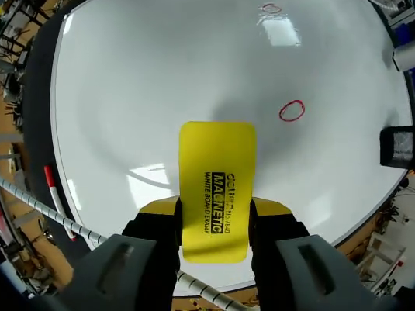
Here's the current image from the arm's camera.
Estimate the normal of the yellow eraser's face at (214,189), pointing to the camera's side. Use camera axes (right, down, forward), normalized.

x=-0.02, y=0.05, z=-1.00

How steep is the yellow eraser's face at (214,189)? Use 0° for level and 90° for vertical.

5 deg.

